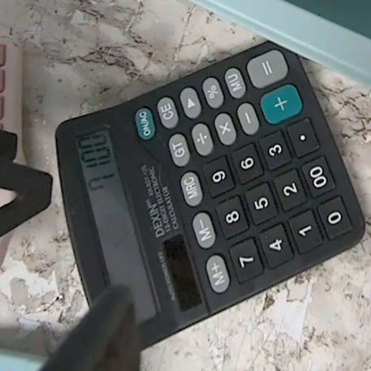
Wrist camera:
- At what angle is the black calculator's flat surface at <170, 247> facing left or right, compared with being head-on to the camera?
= 15° left
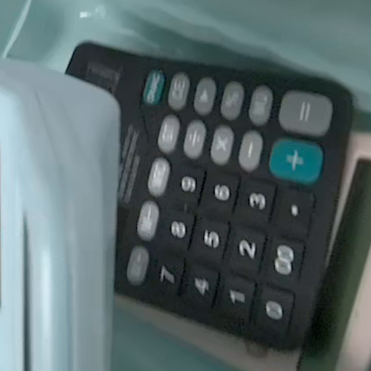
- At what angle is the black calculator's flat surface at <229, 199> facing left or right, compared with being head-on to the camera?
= 13° left
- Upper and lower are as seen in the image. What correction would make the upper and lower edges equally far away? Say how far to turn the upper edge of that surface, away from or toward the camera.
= turn it 4° toward the camera
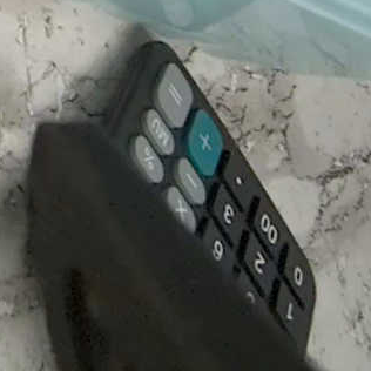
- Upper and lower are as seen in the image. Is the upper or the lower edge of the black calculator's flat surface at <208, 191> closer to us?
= lower
